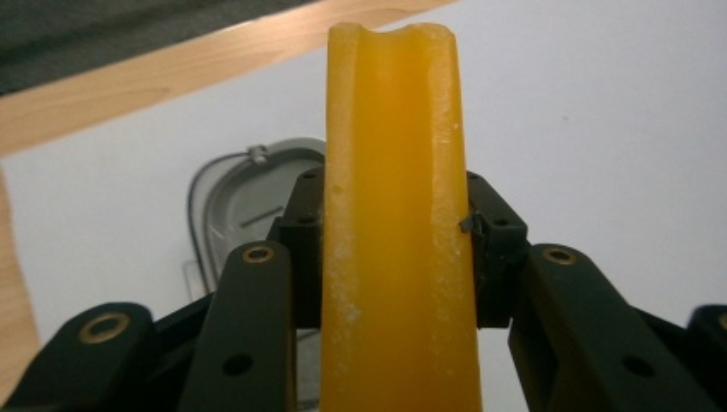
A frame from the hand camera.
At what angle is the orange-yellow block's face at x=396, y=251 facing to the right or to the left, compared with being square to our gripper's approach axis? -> right by 1°
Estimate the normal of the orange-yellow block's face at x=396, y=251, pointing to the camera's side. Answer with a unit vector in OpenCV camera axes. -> x=0.01, y=-0.24, z=-0.97
